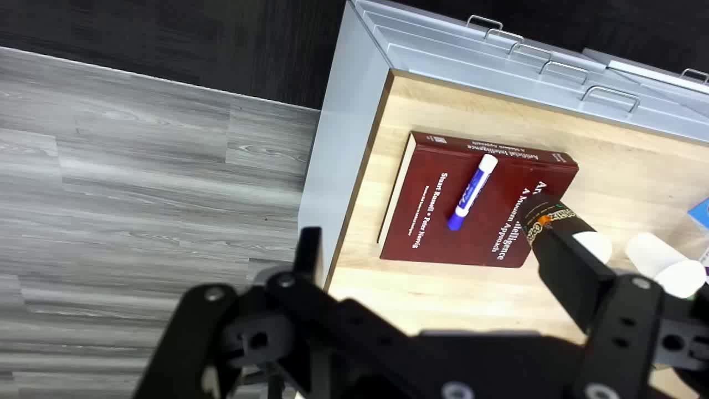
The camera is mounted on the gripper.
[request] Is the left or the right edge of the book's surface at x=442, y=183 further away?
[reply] Right
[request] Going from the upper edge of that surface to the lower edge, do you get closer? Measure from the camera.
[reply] No
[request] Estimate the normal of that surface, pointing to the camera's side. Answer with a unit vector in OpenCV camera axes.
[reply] (0.11, 0.58, -0.81)
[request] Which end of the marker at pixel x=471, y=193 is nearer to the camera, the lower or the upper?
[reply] Upper
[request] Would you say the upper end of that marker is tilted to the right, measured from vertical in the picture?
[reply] Yes
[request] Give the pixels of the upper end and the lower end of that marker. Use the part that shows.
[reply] x=492, y=155 and x=450, y=229
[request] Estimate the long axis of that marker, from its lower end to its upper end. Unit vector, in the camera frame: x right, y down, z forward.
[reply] (0.29, -0.77, -0.56)
